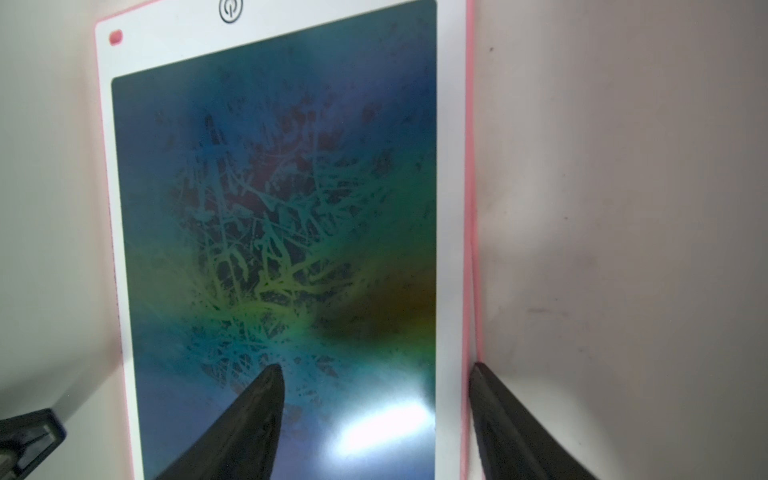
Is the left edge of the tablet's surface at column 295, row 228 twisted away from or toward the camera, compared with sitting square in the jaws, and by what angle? 16° away.
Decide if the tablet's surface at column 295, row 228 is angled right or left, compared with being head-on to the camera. Left.
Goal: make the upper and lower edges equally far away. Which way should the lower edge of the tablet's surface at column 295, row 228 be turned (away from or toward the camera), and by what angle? Turn it 6° toward the camera.
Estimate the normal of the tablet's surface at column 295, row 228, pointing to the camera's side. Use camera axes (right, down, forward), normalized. [-0.25, 0.13, -0.96]
